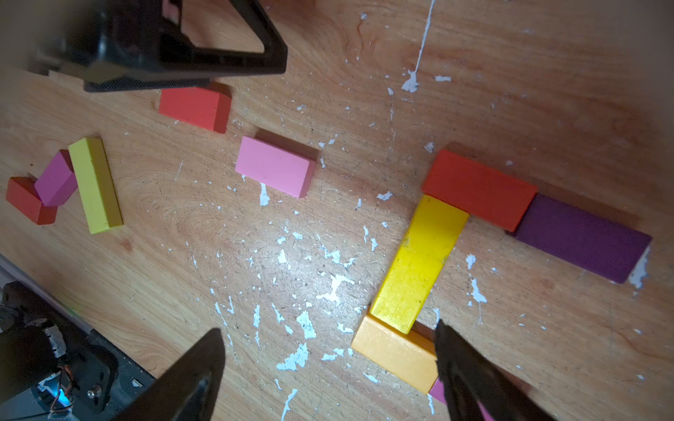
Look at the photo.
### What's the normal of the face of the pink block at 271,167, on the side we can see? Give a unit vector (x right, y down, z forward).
[-0.24, 0.12, -0.96]

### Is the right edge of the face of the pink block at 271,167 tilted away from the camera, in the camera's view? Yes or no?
No.

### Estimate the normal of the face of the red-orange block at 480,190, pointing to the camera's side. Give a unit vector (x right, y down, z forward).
[-0.24, 0.10, -0.97]

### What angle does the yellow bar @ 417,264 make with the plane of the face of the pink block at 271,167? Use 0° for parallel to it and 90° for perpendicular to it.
1 deg.

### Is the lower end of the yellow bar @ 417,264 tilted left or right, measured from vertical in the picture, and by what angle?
Left by 24 deg.

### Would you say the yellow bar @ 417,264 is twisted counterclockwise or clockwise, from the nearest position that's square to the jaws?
Clockwise.

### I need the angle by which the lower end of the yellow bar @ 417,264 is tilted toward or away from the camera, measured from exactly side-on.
Away from the camera by 14 deg.

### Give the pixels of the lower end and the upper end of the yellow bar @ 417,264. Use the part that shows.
388,326 and 445,202

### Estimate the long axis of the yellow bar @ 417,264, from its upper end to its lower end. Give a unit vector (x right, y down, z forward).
[-0.37, 0.91, 0.19]

